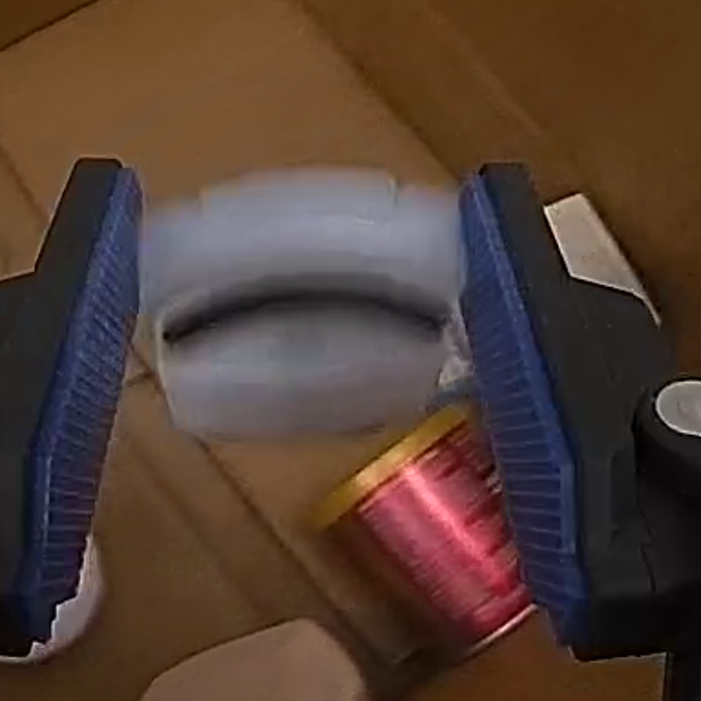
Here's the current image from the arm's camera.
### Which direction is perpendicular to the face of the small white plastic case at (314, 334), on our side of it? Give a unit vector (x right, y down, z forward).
(0.10, 0.27, -0.96)

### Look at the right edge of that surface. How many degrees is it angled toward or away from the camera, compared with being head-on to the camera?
away by 4°

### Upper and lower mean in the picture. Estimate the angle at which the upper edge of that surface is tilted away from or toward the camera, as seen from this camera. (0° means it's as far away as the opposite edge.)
toward by 15°

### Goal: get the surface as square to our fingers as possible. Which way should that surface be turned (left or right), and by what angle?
turn it left by 2°

